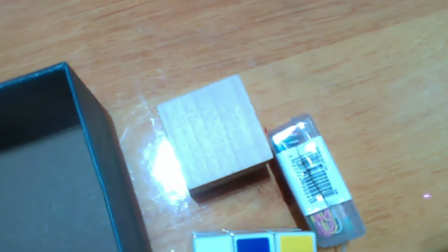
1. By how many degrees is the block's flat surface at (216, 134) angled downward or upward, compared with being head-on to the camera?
12 degrees up
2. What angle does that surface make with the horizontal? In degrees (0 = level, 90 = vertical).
1 degree
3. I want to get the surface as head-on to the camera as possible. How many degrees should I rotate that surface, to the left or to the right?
turn it 1 degree left
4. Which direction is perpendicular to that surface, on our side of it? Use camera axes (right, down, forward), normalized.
(0.04, -0.24, -0.97)
